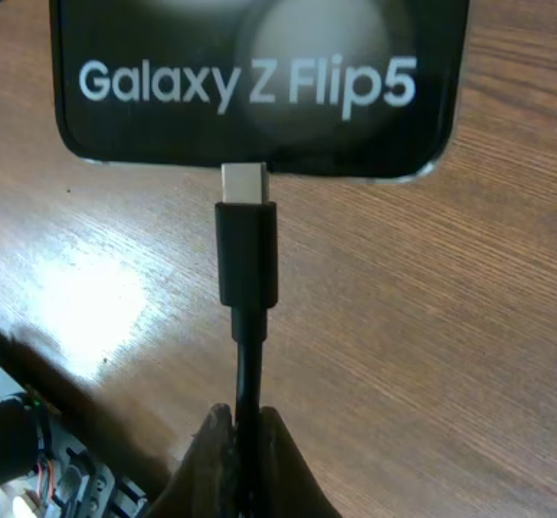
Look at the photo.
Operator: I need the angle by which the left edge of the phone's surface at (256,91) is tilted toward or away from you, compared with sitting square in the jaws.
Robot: Away by 16 degrees.
